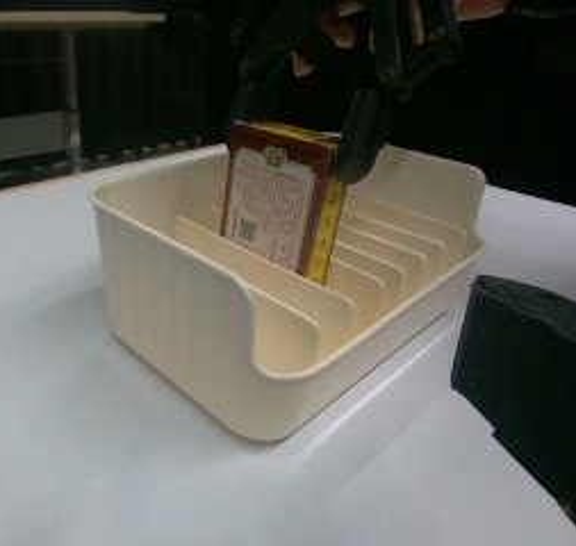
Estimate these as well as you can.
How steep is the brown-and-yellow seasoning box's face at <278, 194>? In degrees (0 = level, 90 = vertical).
82°
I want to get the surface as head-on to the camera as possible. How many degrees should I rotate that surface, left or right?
turn it 35° right
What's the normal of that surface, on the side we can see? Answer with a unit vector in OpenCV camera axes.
x=-0.57, y=0.19, z=-0.80
